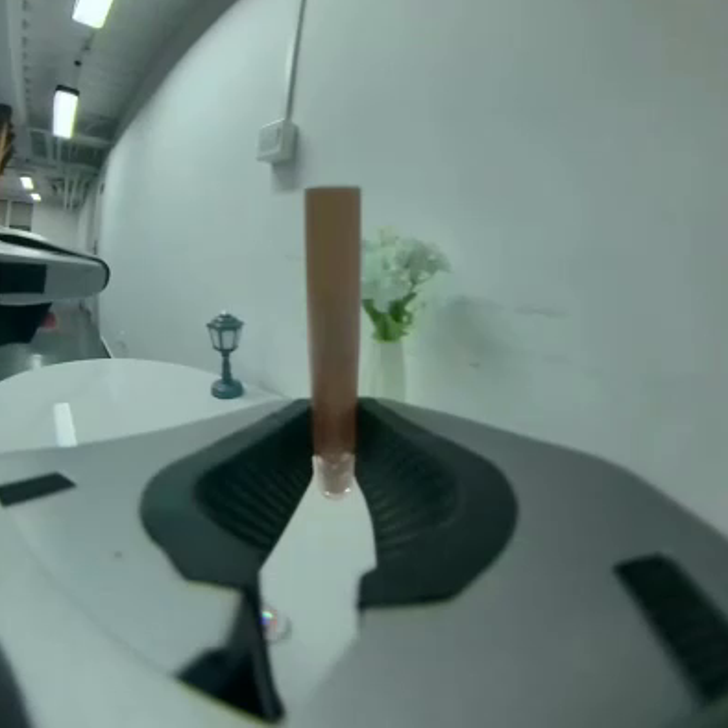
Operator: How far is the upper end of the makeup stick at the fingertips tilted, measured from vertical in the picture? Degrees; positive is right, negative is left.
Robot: 0
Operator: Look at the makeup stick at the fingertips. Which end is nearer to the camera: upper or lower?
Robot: upper
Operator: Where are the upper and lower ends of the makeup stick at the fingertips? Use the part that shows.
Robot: 334,187 and 334,496
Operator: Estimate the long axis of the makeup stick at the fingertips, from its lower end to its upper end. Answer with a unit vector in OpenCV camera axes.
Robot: [0.04, -0.82, -0.57]
